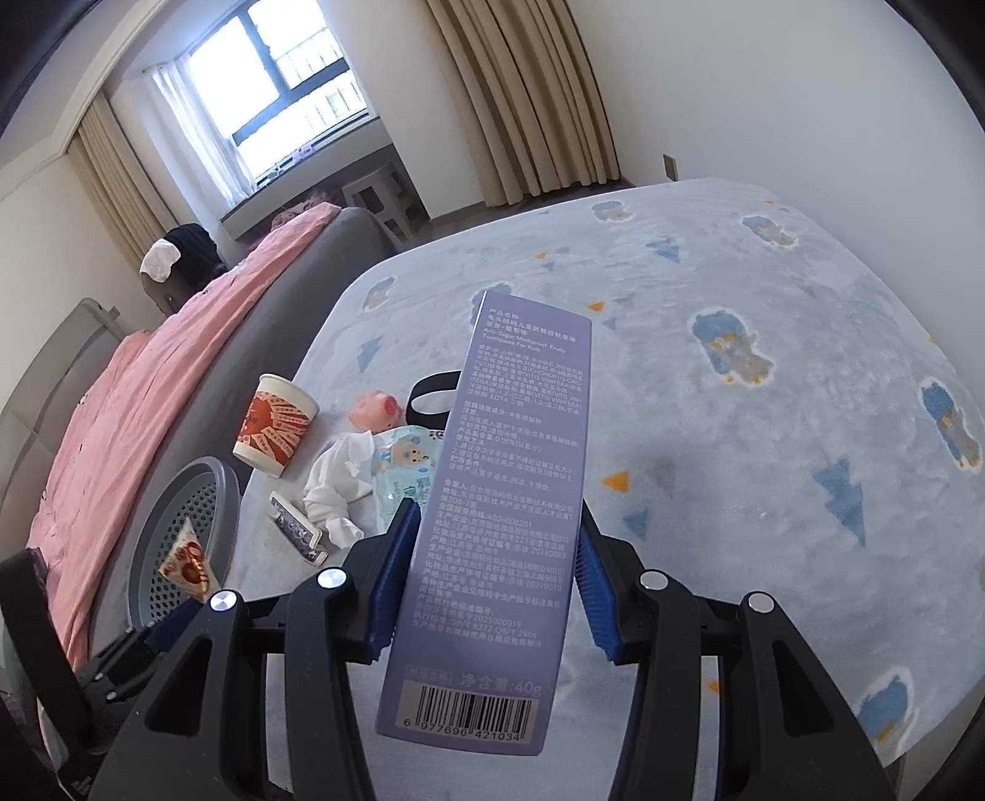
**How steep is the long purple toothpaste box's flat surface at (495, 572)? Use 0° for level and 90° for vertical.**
30 degrees

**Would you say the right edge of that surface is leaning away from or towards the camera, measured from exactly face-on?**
Away

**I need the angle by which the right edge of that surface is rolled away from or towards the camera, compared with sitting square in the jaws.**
9 degrees away

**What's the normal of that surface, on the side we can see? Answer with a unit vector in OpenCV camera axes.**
x=0.16, y=-0.54, z=-0.82

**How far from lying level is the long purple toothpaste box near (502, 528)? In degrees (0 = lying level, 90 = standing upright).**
5 degrees

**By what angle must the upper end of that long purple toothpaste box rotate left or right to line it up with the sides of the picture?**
Turn it 9 degrees left

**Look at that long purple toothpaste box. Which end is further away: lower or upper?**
Upper

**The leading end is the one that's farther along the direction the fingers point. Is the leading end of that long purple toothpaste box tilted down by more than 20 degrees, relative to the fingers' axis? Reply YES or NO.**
NO

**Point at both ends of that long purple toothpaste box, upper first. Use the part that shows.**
(536, 296) and (461, 754)

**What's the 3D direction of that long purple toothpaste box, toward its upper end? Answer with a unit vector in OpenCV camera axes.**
x=0.16, y=-0.82, z=0.56

